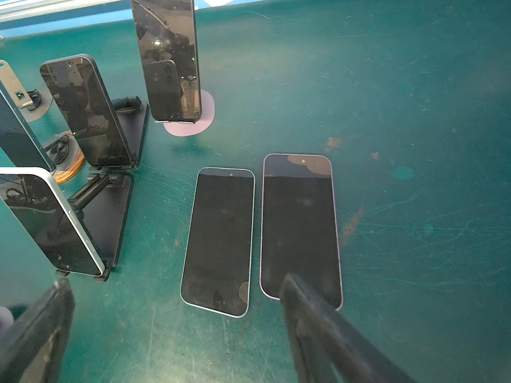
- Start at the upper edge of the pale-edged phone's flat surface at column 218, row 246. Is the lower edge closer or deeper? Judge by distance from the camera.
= closer
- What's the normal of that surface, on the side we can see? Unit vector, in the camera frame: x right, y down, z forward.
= (0.00, -0.34, -0.94)
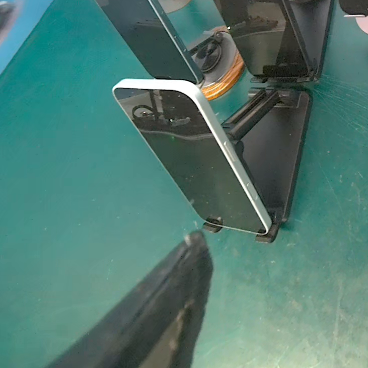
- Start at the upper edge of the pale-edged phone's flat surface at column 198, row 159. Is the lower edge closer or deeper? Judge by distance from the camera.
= deeper
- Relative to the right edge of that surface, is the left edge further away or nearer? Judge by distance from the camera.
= further away
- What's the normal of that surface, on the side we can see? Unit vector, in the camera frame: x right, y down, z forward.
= (-0.53, 0.75, -0.38)
